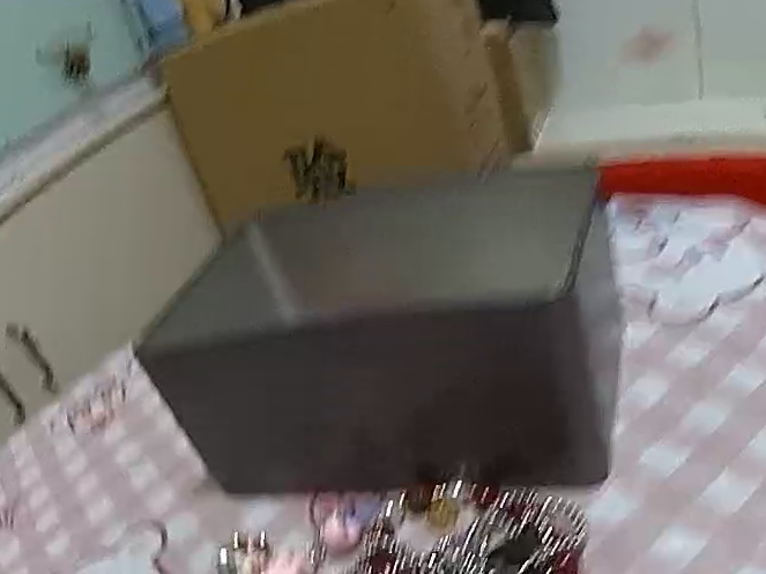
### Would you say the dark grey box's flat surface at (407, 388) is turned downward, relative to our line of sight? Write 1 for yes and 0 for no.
1

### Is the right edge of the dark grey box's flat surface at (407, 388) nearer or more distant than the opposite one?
nearer

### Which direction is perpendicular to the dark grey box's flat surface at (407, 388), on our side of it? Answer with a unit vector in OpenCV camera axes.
[-0.30, 0.52, -0.80]

